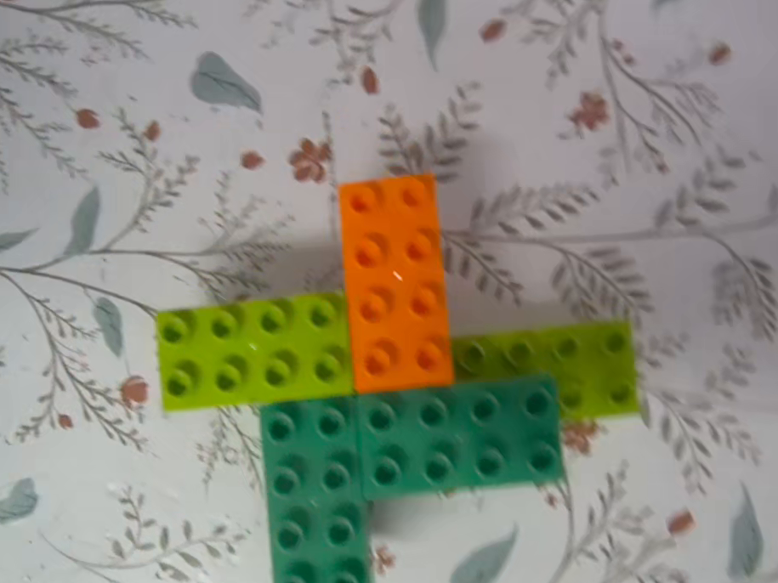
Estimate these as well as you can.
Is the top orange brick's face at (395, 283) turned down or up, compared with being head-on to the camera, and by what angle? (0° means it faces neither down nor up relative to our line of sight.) 14° up
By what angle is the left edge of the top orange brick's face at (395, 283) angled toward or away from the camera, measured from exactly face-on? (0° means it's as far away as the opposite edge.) 2° toward the camera
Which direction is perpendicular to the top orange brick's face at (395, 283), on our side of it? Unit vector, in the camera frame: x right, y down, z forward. (0.02, -0.23, -0.97)
